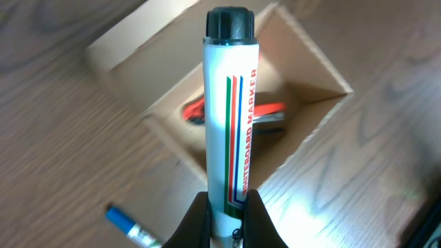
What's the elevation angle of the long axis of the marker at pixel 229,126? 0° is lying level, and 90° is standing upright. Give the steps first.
Ends: upper 229,7; lower 228,247
Axis, lower to upper (right, down, forward): x=-0.01, y=-0.93, z=-0.37
Up: x=0.14, y=-0.04, z=-0.99
Result: 24°
